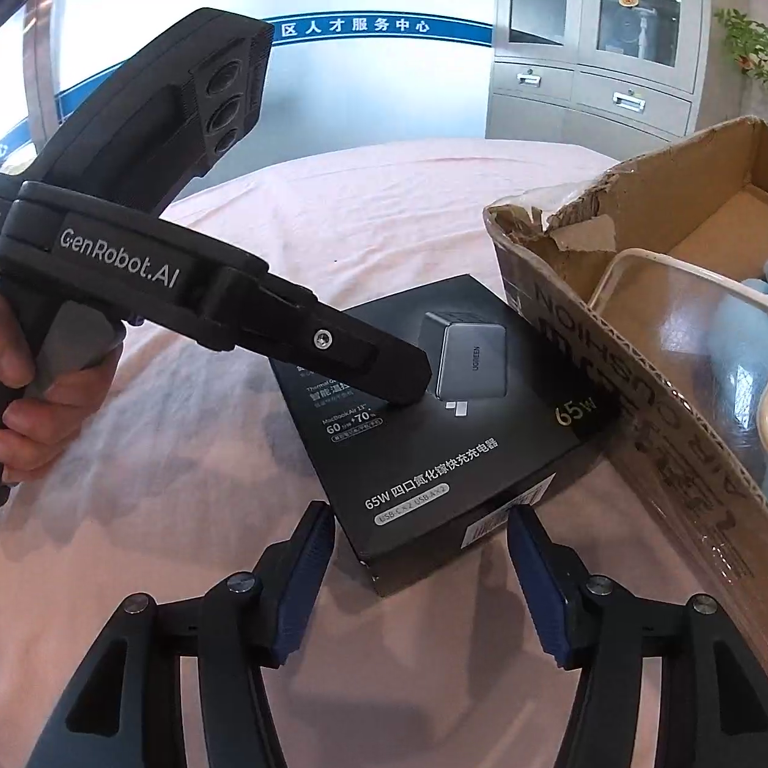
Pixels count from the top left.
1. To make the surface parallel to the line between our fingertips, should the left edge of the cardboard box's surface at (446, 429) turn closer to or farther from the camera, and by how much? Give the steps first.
Normal (right, down, forward): (-0.06, -0.64, -0.76)
Line between the fingertips: (1.00, 0.00, -0.08)
Result: 0 degrees
